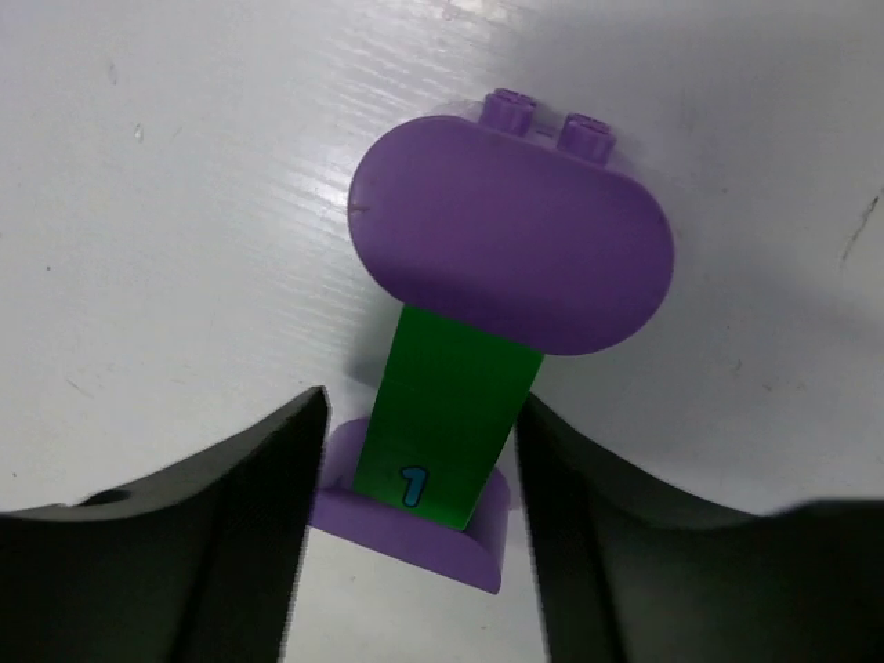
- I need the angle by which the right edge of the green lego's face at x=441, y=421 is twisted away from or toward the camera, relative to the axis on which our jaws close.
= 7 degrees toward the camera
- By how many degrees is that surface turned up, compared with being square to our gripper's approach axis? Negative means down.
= 24
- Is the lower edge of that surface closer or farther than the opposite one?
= farther
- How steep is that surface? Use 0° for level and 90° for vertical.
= 4 degrees
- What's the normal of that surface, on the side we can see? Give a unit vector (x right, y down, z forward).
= [-0.14, 0.44, -0.89]
